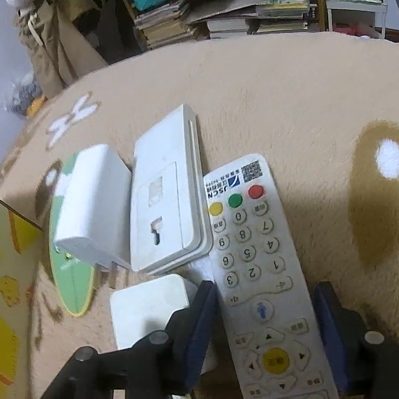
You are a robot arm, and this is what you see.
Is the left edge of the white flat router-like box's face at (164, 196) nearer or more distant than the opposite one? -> More distant
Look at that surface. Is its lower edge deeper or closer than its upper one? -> Closer
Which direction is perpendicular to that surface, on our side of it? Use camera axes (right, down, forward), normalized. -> [-0.60, -0.39, -0.70]
